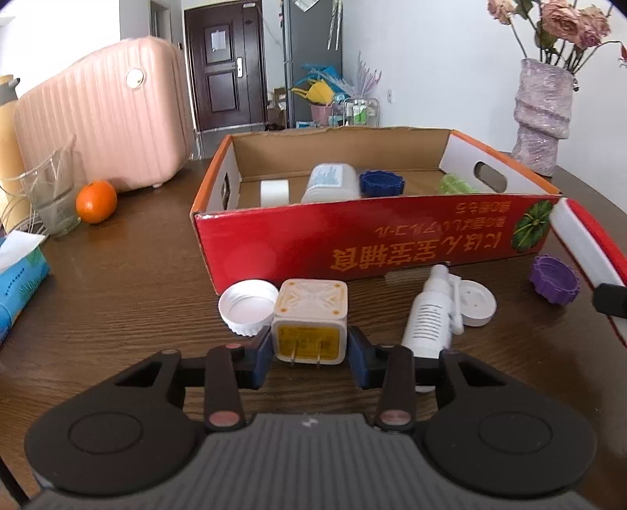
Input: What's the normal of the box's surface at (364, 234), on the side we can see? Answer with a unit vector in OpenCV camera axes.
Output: (0.16, 0.62, -0.77)
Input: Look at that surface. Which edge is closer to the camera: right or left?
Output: left
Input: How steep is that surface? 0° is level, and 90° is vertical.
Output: 89 degrees
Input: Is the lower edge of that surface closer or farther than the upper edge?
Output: farther
